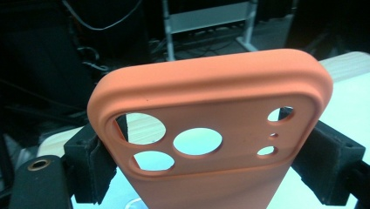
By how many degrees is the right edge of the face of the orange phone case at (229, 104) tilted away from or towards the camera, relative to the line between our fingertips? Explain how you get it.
Normal (right, down, forward): x=0.04, y=0.61, z=-0.79
Line between the fingertips: x=1.00, y=0.00, z=0.00
Result: 2° away from the camera
